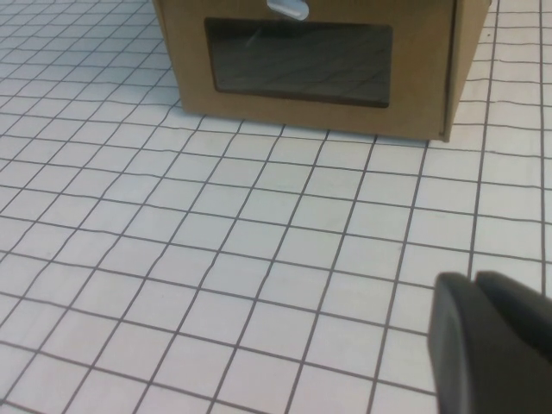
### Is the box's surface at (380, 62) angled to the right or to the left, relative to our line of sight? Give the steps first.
Normal (right, down, forward): x=-0.42, y=0.65, z=-0.64
Result: Left

